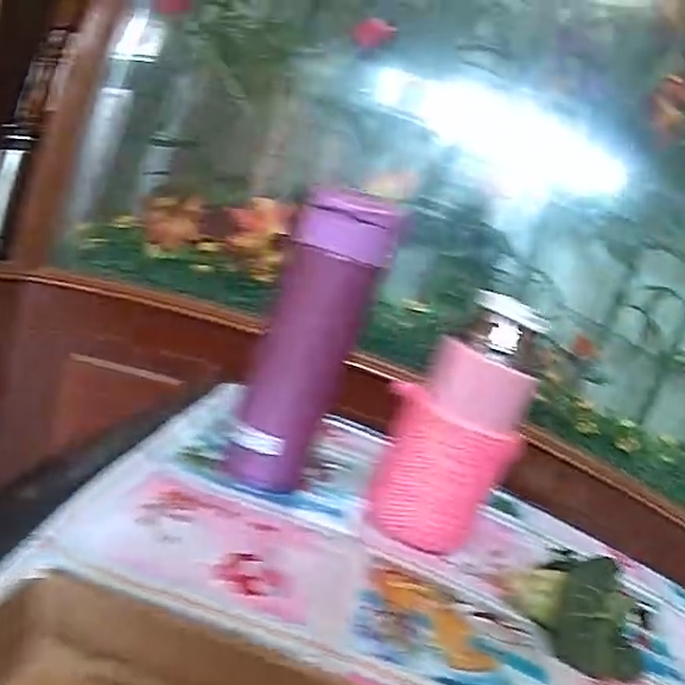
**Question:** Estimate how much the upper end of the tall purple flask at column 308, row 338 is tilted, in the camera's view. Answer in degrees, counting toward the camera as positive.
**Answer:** 8

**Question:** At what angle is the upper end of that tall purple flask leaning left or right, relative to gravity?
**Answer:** Left by 1°

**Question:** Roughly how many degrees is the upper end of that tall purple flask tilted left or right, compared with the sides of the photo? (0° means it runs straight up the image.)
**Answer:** Right by 20°

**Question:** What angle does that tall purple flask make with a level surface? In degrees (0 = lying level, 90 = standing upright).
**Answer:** 89°

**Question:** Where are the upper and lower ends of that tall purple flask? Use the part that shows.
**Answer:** column 363, row 192 and column 255, row 488

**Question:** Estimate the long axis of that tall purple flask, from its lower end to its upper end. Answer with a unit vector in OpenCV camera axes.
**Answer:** [0.34, -0.93, -0.12]

